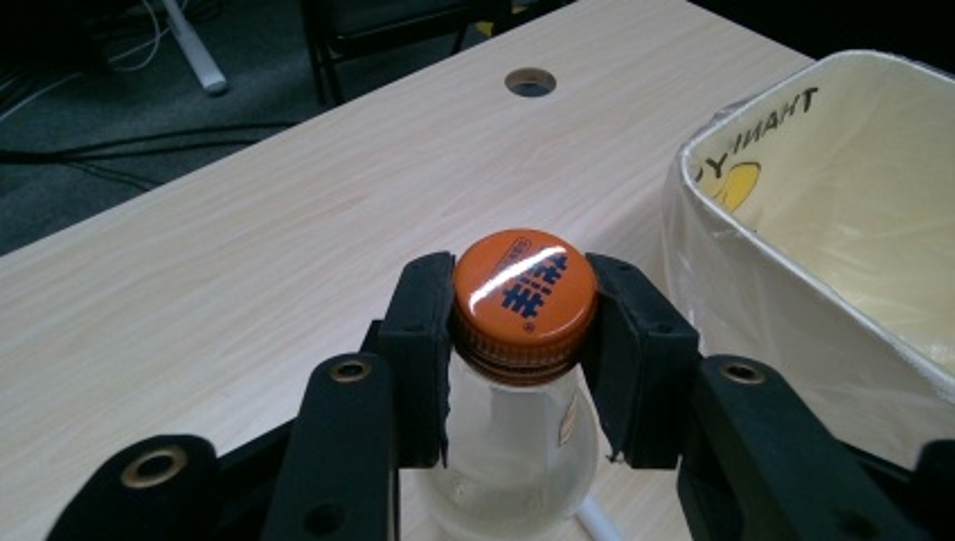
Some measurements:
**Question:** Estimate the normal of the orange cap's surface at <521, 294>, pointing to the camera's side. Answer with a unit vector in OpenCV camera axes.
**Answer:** (-0.03, -0.63, -0.78)

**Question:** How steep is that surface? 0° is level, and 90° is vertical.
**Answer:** 4 degrees

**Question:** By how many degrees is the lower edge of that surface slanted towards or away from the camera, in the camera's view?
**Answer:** Towards by 36 degrees

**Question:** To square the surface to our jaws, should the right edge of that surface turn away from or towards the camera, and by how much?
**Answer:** Turn it away from the camera by 2 degrees

